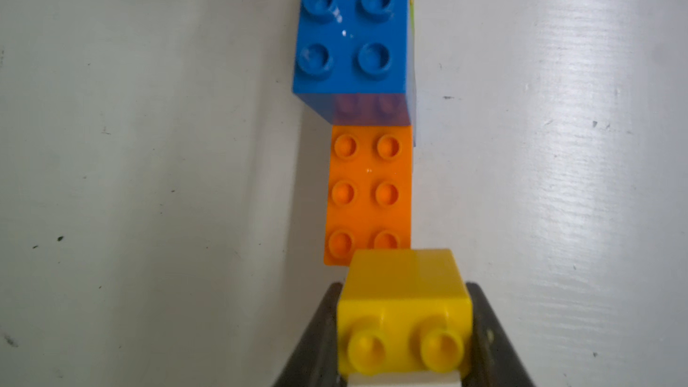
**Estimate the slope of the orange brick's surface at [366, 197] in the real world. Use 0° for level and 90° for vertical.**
2°

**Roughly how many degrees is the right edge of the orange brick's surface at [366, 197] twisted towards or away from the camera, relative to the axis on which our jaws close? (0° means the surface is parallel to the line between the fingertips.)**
1° towards

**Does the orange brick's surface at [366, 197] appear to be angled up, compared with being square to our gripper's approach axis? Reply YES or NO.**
YES

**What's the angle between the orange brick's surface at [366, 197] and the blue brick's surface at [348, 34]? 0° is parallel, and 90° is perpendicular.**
2°

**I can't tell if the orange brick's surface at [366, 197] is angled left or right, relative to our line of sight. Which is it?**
left

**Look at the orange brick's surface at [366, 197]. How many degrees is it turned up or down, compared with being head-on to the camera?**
8° down

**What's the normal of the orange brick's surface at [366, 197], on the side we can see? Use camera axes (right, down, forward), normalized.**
(-0.21, 0.12, -0.97)

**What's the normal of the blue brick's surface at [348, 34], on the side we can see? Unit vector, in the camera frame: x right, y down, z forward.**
(-0.22, 0.09, -0.97)

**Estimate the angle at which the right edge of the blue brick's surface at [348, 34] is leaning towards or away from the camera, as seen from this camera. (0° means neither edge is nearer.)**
13° towards

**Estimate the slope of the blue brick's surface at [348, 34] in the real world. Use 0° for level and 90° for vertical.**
3°

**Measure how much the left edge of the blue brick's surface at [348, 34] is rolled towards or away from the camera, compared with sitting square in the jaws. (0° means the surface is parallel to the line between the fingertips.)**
2° away

